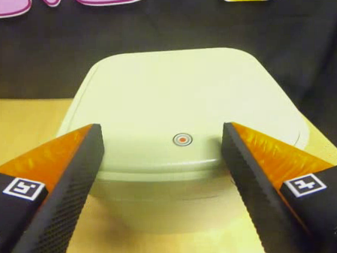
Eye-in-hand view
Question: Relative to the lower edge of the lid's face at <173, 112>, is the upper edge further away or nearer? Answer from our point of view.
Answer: further away

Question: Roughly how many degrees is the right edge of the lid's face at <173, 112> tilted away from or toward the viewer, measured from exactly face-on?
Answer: 0°

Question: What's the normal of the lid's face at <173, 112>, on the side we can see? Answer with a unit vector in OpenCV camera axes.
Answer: [-0.02, -0.68, -0.73]

